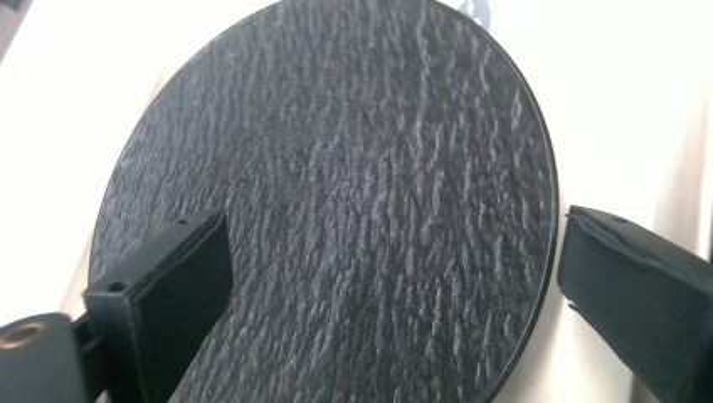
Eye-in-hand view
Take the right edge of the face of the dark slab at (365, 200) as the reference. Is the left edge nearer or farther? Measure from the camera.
farther

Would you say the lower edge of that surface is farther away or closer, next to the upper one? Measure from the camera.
closer

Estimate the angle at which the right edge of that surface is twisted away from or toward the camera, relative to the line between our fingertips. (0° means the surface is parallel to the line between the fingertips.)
toward the camera by 22°

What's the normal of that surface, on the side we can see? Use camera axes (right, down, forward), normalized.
(-0.37, -0.28, -0.88)

